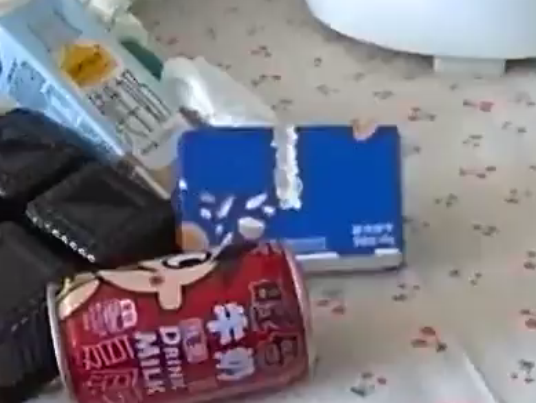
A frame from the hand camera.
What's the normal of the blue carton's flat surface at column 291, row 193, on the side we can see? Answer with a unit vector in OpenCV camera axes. (-0.05, -0.36, -0.93)
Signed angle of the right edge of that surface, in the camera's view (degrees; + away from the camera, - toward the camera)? -2
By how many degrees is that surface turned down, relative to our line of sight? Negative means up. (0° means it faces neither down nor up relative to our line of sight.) -22
